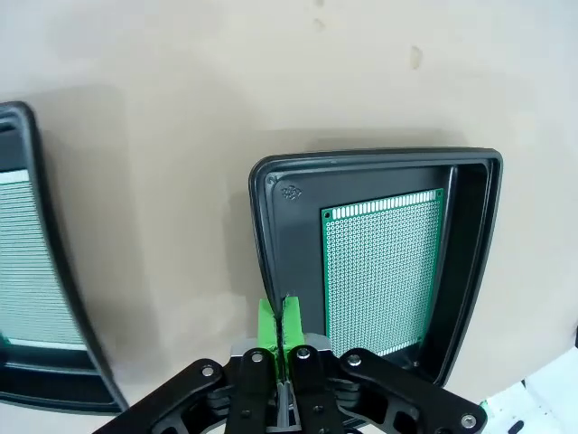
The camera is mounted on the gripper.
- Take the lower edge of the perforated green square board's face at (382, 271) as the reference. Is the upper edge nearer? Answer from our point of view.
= yes
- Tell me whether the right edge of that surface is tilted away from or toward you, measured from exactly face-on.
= away
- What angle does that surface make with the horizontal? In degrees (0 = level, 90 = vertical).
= 5°
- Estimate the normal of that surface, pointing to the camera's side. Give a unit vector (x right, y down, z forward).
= [0.27, 0.33, -0.91]
